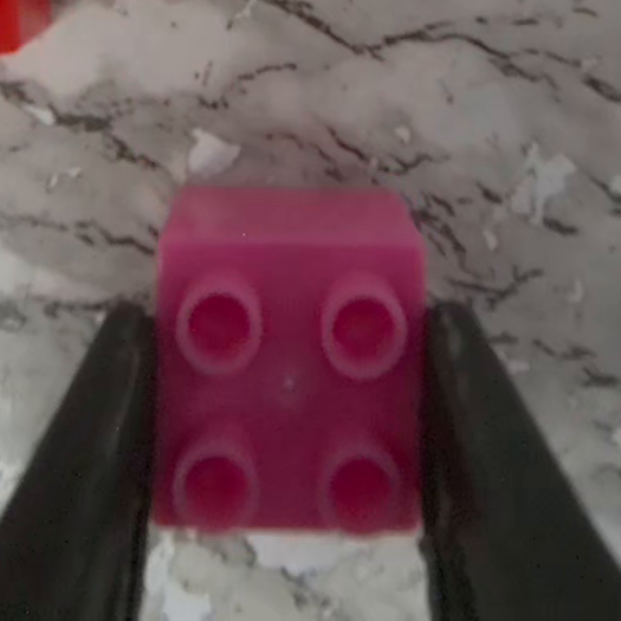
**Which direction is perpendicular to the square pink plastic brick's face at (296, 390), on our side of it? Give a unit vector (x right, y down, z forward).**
(0.07, 0.31, -0.95)

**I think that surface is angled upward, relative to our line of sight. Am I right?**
No

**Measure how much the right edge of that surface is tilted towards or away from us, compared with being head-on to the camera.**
3° away

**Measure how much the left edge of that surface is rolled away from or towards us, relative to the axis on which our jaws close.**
1° towards

